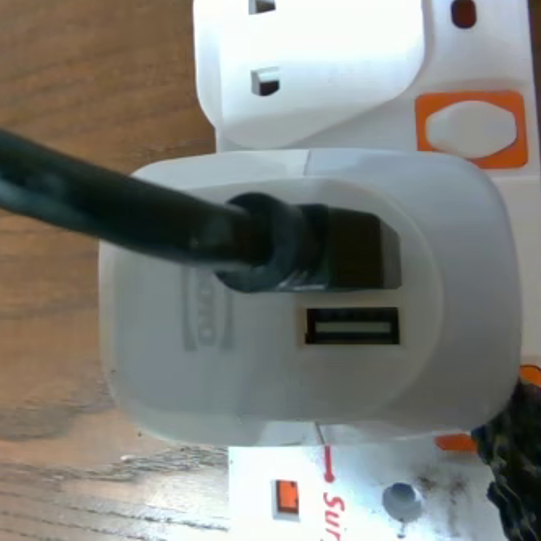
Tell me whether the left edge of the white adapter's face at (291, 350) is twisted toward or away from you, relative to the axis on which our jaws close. Away
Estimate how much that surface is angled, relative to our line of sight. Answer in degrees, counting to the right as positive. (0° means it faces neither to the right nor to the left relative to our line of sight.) -10
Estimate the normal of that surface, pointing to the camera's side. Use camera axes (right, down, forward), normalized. [-0.21, 0.05, -0.98]
